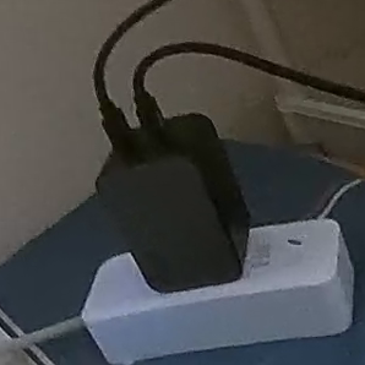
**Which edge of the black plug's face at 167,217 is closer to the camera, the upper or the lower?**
The upper edge

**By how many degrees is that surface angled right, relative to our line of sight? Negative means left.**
-12

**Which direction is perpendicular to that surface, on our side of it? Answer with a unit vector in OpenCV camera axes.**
(-0.16, 0.54, -0.83)

